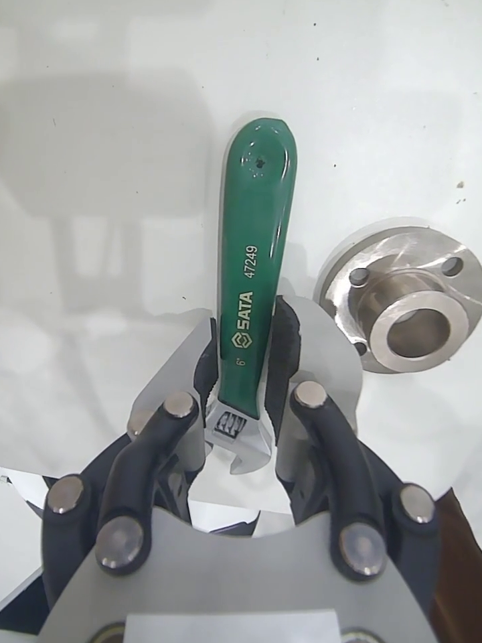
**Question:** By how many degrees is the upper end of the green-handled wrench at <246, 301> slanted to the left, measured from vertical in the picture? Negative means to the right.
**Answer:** -5

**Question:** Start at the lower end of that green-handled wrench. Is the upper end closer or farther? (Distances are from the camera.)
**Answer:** Closer.

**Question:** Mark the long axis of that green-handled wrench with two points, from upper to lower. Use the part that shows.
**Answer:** <261, 117> and <230, 473>

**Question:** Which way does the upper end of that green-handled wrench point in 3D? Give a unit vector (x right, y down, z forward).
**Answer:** [0.07, -0.89, -0.45]

